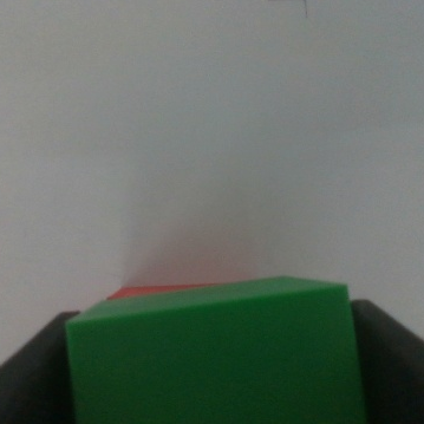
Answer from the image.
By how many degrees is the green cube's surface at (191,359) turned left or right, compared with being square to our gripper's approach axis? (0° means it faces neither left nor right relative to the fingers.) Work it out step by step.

Normal (right, down, forward): x=0.12, y=-0.15, z=-0.98
Fingers: x=-0.02, y=-0.37, z=0.93
Result: right by 8 deg

